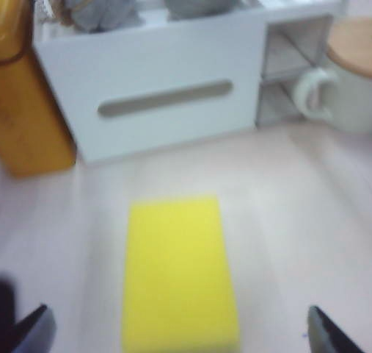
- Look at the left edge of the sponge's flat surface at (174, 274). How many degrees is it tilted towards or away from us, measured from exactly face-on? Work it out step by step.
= Normal (right, down, forward): (-0.05, -0.64, -0.76)
Result: 5° away from us
